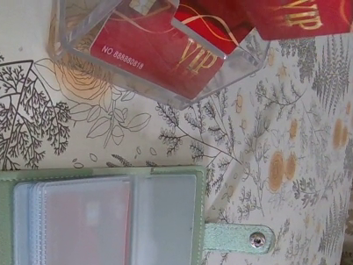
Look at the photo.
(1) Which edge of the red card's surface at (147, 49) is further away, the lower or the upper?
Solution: Lower
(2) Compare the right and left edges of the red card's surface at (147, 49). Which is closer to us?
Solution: Left
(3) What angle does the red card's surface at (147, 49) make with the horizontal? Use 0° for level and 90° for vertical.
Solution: 44 deg
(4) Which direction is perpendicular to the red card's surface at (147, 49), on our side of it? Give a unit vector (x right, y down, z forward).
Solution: (0.52, 0.66, -0.54)
